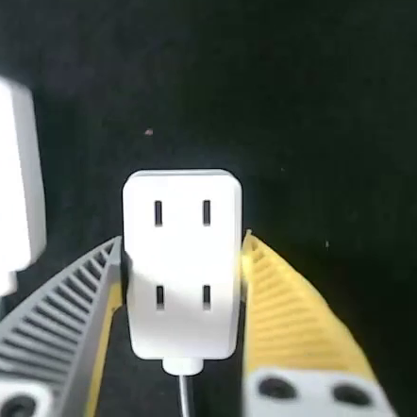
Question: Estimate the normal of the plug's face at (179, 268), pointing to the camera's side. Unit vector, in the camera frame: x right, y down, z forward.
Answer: [0.04, 0.13, -0.99]

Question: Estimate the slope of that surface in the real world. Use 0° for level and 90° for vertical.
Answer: 3 deg

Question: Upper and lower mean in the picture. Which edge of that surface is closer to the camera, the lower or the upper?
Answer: Upper

